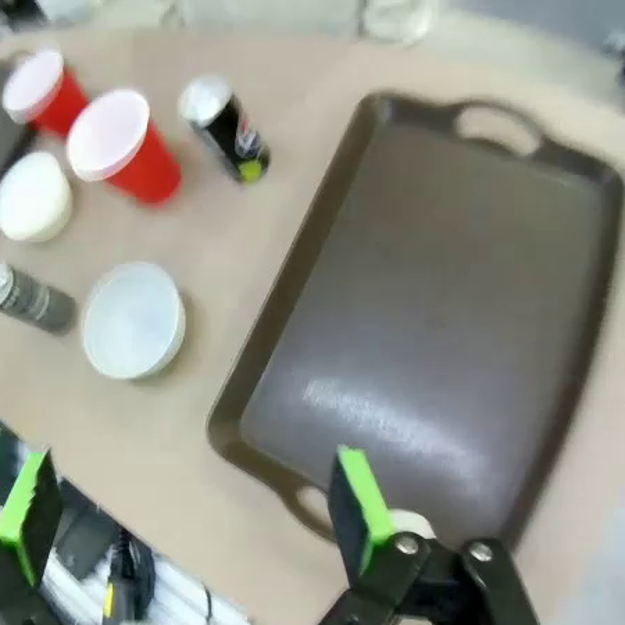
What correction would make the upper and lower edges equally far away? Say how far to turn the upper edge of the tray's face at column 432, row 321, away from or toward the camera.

turn it 16 deg toward the camera

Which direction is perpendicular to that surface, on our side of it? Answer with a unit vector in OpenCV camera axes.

(-0.25, -0.29, -0.92)

